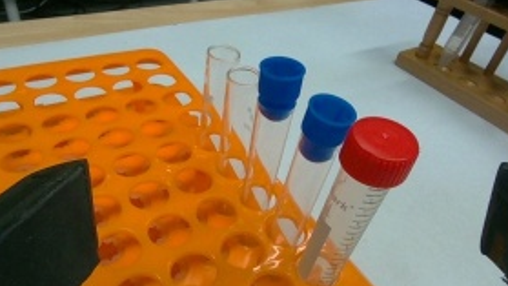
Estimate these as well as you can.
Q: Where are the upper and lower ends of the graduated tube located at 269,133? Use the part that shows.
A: 284,56 and 254,208
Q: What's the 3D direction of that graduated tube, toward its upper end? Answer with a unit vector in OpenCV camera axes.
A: (0.11, -0.70, -0.71)
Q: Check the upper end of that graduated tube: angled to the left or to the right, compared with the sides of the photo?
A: Right
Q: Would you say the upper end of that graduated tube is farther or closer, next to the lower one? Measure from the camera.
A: Closer
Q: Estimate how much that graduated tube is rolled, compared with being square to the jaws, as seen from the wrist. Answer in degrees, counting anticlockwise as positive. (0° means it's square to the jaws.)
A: -7
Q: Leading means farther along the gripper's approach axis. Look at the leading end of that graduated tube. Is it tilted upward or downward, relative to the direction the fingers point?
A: Down
